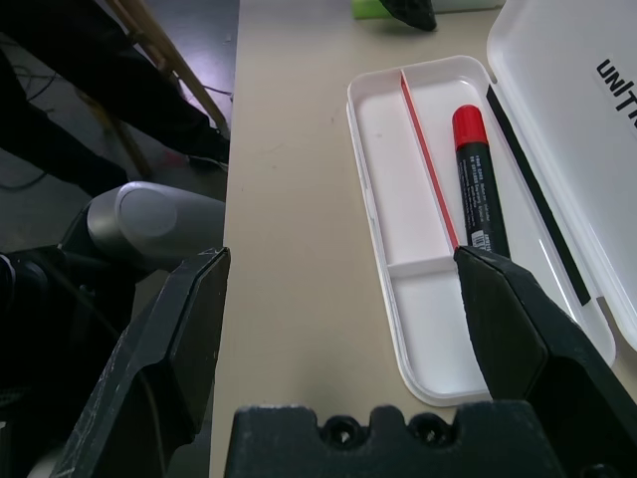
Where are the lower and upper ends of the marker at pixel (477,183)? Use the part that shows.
(490,259) and (464,105)
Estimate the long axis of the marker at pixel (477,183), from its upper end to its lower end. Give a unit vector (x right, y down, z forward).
[-0.05, 0.88, -0.47]
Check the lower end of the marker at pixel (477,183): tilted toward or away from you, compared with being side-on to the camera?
Toward.
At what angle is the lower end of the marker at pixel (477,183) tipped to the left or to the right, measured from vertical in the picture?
Right by 10°.
